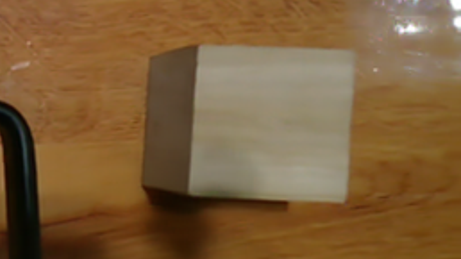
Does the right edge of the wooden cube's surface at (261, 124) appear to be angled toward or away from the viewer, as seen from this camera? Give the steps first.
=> Normal (right, down, forward): (0.40, 0.01, -0.92)
Result: Away
